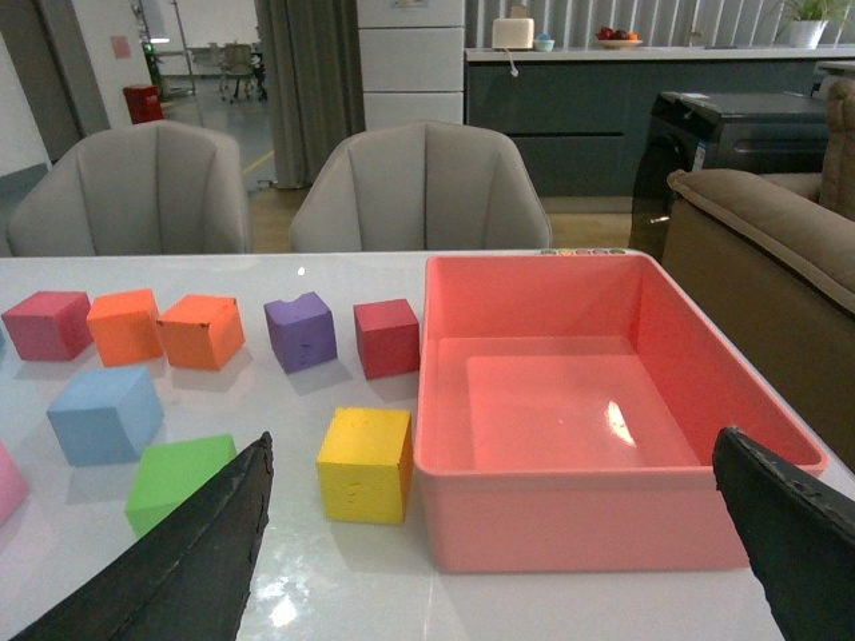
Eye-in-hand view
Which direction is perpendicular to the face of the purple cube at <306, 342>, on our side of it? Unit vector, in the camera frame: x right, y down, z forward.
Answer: (0.48, 0.44, -0.76)
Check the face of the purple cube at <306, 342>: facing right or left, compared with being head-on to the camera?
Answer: Right
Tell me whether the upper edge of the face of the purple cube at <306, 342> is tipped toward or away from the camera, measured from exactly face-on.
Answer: Toward
